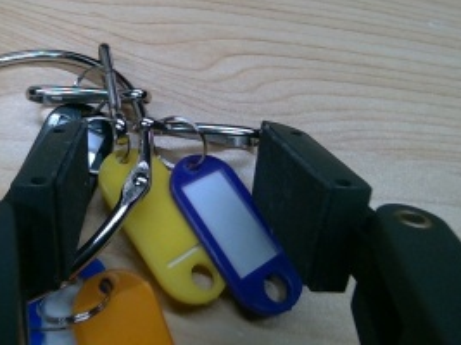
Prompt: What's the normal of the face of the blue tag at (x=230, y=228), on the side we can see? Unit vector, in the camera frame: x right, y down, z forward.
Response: (0.32, -0.46, -0.83)

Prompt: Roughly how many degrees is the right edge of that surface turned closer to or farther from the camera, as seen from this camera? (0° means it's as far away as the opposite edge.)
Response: farther by 20°

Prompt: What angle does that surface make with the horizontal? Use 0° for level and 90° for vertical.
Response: 11°

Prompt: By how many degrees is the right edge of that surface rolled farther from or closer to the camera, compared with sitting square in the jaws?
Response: farther by 7°

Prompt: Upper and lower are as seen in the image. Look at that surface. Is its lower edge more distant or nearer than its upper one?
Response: nearer

